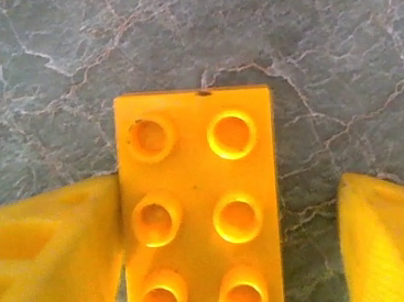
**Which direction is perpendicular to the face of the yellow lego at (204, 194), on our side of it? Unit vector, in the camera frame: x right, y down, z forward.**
[-0.12, 0.27, -0.96]

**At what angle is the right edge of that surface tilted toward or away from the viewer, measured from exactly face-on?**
7 degrees toward

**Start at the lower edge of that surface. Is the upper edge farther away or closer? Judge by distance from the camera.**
closer

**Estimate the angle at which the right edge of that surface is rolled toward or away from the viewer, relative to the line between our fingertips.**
3 degrees toward

